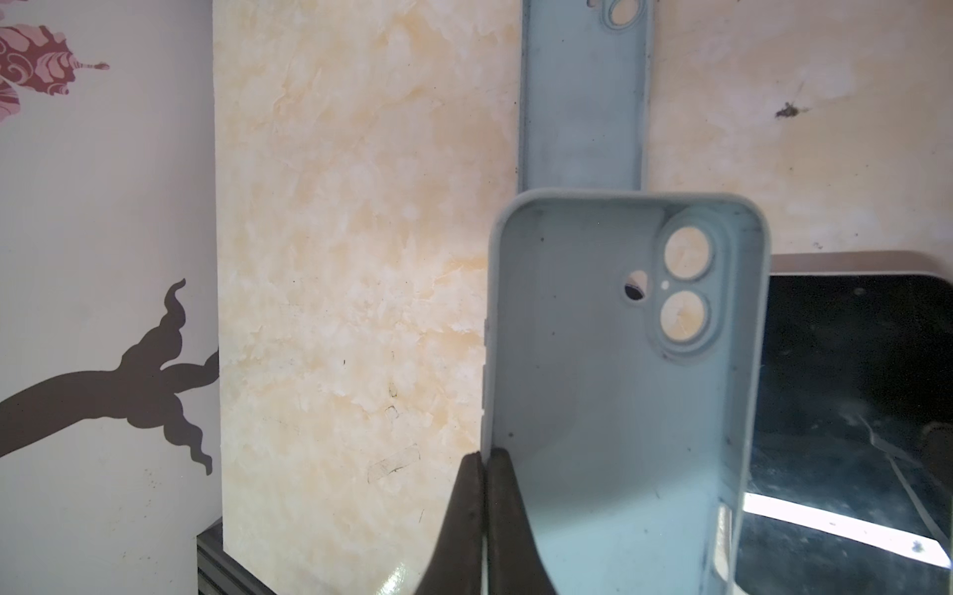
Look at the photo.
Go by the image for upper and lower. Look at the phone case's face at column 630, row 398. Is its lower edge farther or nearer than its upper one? Farther
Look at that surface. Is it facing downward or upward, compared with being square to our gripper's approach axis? Up
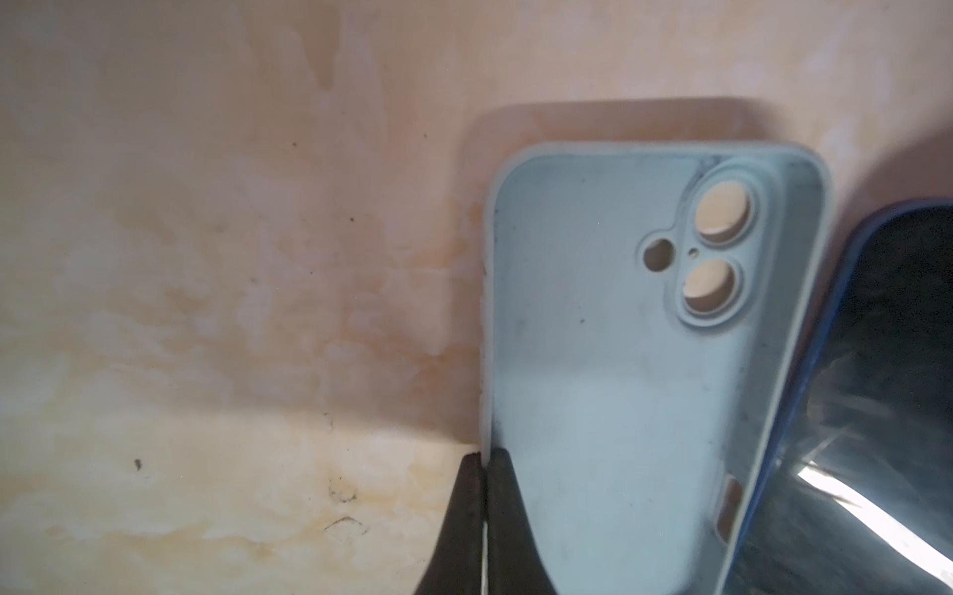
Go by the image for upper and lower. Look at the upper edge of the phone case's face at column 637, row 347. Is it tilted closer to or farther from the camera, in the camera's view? Closer
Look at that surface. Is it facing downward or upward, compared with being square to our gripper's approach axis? Up
